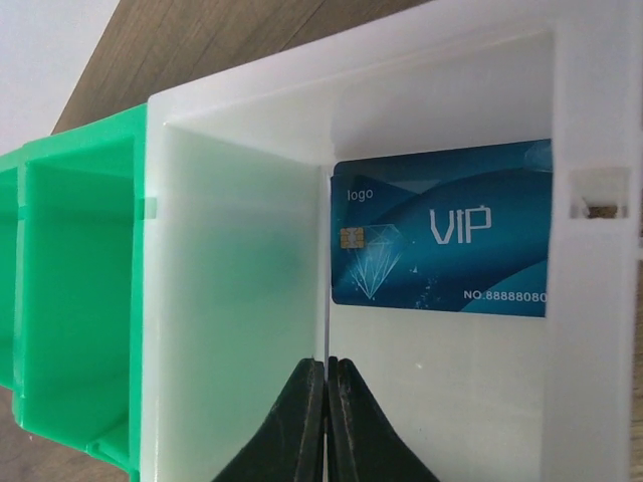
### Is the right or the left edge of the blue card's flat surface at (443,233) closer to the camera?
the right edge

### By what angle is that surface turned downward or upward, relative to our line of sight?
1 degree upward

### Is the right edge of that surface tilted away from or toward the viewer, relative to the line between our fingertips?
toward the viewer

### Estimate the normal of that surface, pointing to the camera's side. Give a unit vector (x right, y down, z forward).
[-0.60, 0.00, -0.80]

